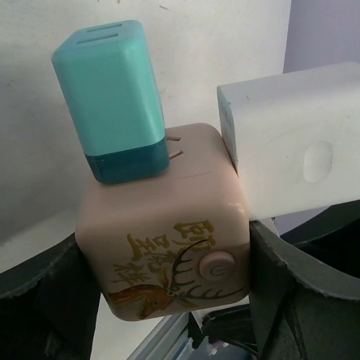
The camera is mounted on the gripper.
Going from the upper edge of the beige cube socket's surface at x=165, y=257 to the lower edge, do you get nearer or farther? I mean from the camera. Farther
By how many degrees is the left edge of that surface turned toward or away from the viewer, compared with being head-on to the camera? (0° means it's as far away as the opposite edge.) Toward by 2 deg
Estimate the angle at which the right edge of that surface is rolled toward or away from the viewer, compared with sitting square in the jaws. Away by 5 deg
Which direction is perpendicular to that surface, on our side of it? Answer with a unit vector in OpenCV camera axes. x=0.06, y=0.51, z=-0.86
